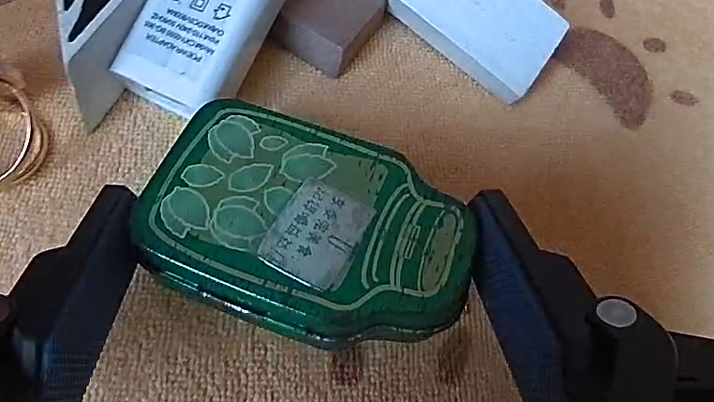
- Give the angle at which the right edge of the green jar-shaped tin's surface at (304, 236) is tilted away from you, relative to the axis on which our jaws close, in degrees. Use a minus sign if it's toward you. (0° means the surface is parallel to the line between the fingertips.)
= 3
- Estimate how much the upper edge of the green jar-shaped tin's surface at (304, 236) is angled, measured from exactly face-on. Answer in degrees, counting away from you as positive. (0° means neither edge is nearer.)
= 25
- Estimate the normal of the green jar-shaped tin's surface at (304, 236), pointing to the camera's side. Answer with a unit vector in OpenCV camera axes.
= [0.14, -0.48, -0.86]
